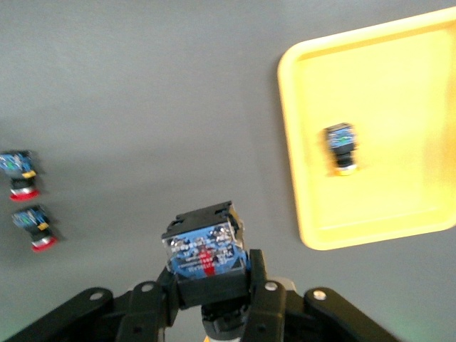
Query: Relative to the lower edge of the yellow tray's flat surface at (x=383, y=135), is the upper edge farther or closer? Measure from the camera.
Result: closer
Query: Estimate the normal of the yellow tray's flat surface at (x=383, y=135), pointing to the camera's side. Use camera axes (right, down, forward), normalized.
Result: x=-0.02, y=0.38, z=-0.92
